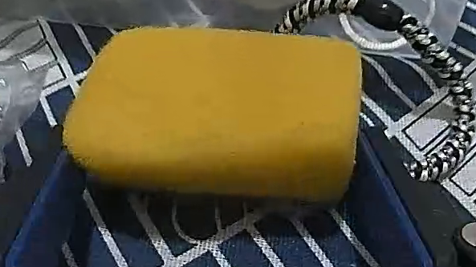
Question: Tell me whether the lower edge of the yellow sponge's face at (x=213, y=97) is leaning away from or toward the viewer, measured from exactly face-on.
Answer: toward

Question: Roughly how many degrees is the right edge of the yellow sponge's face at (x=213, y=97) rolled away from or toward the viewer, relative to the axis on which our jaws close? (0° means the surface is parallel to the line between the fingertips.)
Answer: 6° toward

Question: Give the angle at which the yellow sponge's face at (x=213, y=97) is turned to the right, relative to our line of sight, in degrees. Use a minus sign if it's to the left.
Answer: -7

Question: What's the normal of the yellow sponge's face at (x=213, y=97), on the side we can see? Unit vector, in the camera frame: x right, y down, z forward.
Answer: [-0.06, -0.53, -0.85]

